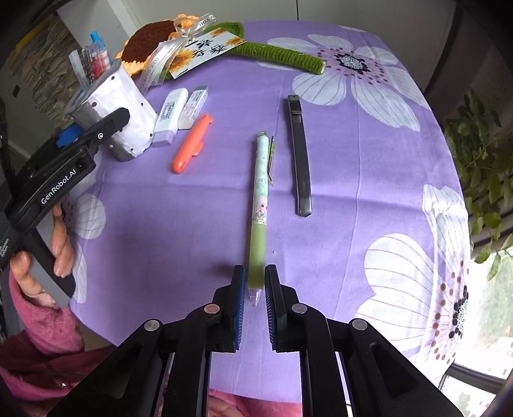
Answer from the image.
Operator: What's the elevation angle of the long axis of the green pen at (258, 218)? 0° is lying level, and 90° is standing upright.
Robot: 0°
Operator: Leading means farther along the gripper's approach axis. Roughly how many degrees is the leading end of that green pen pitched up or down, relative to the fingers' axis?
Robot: 59° up
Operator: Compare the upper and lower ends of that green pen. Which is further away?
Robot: upper
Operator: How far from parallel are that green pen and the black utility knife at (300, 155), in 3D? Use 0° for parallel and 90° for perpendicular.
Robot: 3°
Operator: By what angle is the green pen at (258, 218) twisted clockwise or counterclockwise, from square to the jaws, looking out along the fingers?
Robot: 4° clockwise
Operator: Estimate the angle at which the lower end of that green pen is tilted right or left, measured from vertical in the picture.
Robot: 3° left
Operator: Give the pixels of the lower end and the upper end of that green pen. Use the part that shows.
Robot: (253, 304) and (263, 131)
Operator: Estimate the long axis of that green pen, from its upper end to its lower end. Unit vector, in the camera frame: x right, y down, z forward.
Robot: [-0.06, 0.94, -0.33]
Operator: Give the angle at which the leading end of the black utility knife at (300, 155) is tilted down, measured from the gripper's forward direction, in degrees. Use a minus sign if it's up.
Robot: -61
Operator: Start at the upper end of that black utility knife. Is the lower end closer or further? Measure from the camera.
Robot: closer
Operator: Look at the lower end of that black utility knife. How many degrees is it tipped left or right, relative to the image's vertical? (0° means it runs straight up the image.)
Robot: 5° right
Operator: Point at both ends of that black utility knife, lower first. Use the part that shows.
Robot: (304, 217) and (293, 94)
